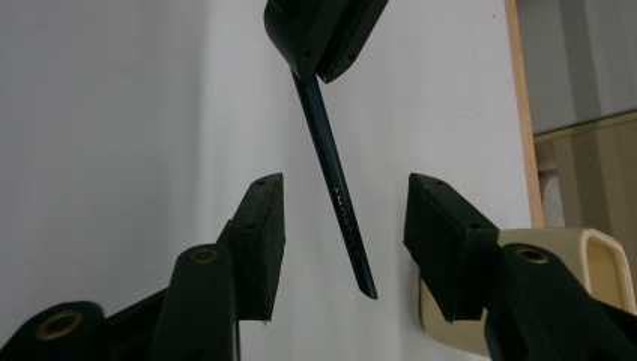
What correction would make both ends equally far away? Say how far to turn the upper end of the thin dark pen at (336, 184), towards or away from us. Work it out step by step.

Ends: upper (303, 71); lower (370, 300)
Axis, lower to upper (right, down, forward): x=-0.28, y=-0.96, z=0.03
Result: 0 deg

